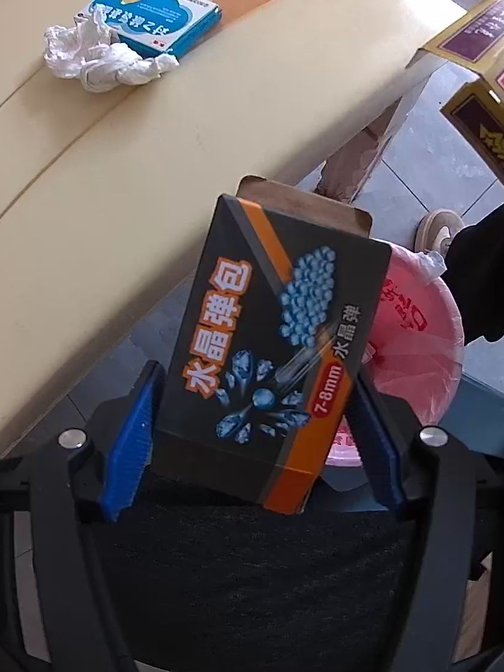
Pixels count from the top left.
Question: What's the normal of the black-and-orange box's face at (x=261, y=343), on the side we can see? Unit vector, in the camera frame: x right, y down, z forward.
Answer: (-0.04, 0.12, -0.99)

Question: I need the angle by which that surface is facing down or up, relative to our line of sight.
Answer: down by 8 degrees

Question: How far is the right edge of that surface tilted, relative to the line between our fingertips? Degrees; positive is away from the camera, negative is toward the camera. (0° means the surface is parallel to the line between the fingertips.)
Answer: -3

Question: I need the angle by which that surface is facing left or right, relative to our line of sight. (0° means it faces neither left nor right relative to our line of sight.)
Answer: left by 1 degree

